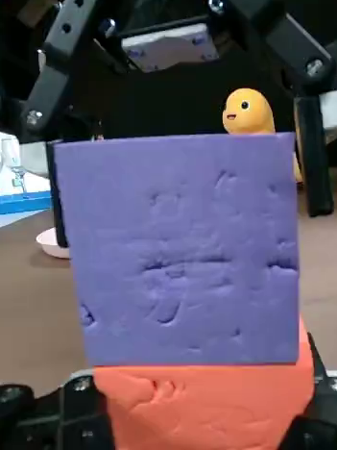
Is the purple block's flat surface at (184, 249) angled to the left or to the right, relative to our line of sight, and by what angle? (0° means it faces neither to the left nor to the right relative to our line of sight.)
9° left
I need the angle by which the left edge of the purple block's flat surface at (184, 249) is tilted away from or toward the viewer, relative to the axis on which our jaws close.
1° toward
